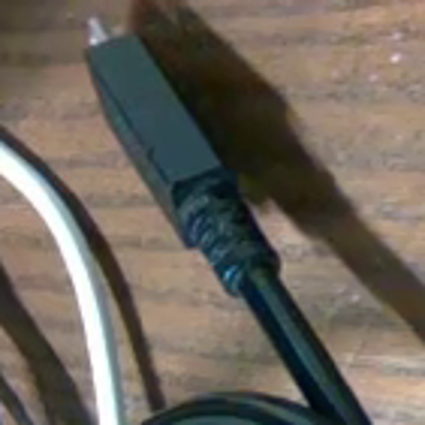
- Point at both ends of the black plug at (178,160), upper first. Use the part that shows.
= (89,22) and (256,281)
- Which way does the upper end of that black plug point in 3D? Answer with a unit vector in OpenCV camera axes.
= [-0.45, -0.72, 0.53]
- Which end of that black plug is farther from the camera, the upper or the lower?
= upper
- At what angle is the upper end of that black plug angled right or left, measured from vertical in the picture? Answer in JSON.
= {"direction": "left", "degrees": 33}
